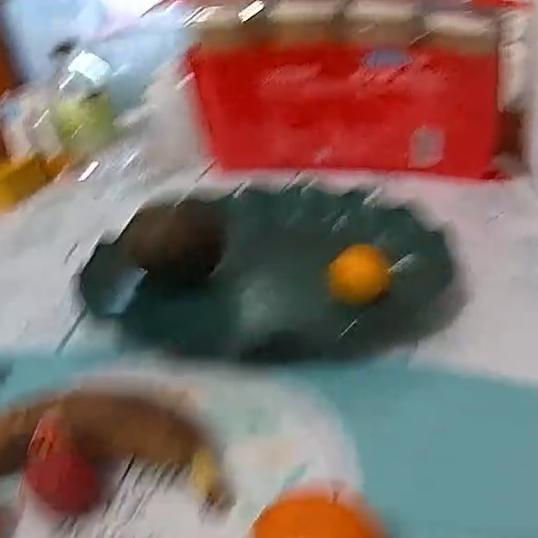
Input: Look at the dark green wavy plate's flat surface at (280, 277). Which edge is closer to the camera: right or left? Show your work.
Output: Normal (right, down, forward): (-0.10, -0.86, -0.50)
Result: The right edge
